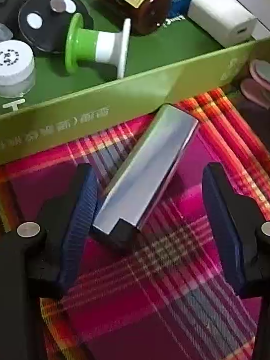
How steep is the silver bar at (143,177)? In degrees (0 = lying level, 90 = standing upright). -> 1 degree
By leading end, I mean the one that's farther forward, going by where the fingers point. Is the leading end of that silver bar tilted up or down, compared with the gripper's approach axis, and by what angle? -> 30 degrees up
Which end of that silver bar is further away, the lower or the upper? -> upper
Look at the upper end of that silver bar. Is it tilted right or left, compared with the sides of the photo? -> right
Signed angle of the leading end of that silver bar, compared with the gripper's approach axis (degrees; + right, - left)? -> 31
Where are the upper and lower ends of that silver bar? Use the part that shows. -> (182,110) and (102,243)
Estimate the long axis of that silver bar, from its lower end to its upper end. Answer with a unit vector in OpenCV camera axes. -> [0.47, -0.78, 0.41]
